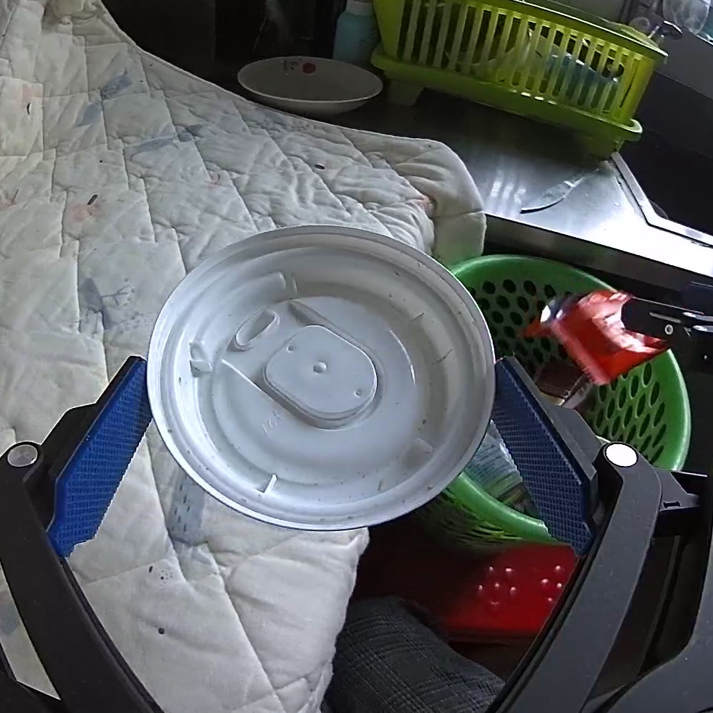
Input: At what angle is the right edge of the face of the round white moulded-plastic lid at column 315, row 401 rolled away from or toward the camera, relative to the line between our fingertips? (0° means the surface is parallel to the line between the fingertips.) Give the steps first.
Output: Normal (right, down, forward): [0.10, -0.39, -0.92]
Line between the fingertips: [1.00, -0.01, 0.09]
Result: away from the camera by 1 deg
